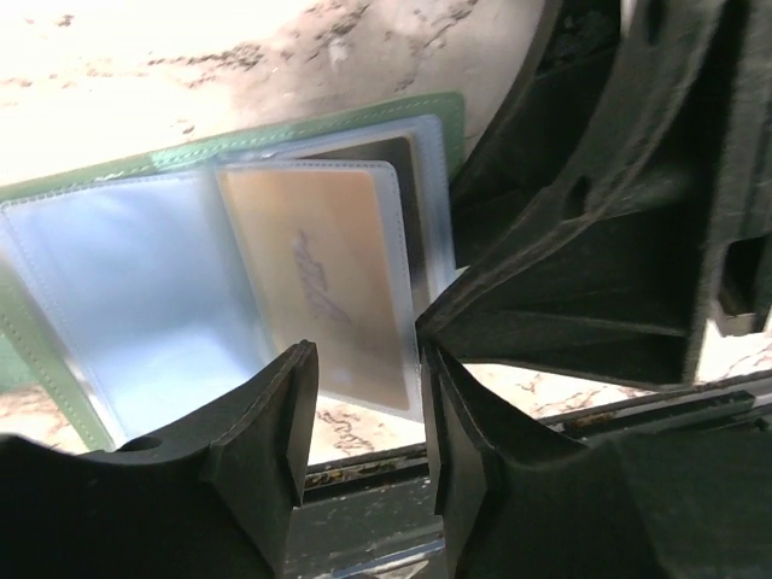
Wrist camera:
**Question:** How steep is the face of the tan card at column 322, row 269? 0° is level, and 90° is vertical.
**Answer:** 49 degrees

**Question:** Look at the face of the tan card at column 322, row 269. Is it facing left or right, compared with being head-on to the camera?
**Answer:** Left

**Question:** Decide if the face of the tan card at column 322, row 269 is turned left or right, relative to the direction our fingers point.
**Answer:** Left

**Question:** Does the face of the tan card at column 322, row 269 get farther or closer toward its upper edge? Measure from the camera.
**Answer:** Closer

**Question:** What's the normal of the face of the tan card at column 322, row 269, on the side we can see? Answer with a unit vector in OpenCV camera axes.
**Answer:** [-0.47, 0.46, -0.75]

